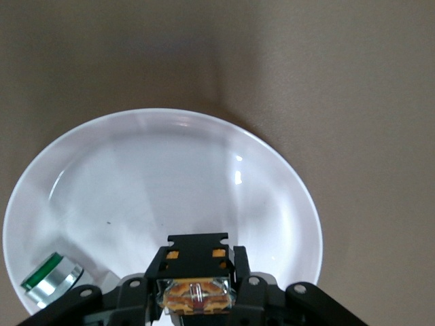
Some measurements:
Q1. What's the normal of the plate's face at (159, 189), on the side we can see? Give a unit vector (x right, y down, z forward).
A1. x=0.01, y=0.32, z=-0.95

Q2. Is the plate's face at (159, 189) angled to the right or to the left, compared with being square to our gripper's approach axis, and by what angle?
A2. 0°

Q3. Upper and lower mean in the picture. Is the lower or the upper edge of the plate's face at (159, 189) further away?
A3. Lower

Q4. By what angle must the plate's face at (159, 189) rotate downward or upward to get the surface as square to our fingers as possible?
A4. Turn it up by 12°

